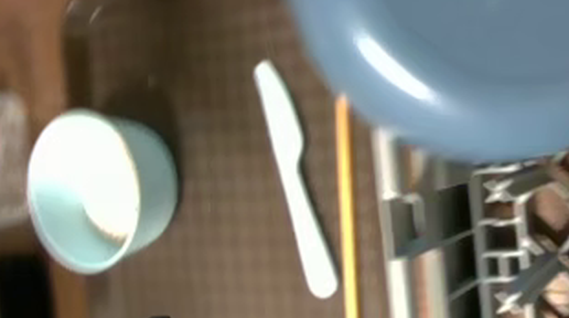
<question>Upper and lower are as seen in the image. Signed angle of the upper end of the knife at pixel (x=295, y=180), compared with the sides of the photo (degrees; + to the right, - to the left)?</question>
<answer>-14</answer>
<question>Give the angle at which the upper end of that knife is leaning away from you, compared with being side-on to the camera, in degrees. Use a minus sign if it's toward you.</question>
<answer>4</answer>
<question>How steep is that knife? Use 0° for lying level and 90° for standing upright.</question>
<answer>0°</answer>
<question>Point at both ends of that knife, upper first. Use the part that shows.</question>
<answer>(x=266, y=60) and (x=324, y=298)</answer>
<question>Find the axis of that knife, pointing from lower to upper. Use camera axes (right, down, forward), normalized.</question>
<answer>[-0.22, -0.97, 0.10]</answer>
